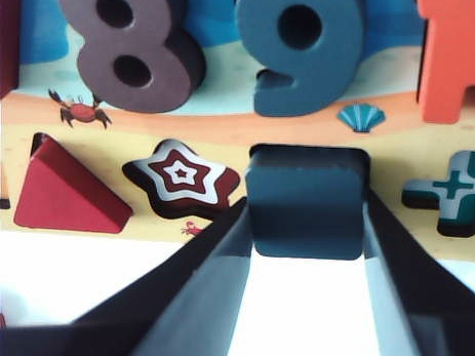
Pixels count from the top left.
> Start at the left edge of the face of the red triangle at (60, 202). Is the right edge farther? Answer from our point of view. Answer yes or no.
No.
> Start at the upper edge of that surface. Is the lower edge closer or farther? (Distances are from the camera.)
Farther.
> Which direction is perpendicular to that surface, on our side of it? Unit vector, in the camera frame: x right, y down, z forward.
(-0.23, 0.69, -0.69)
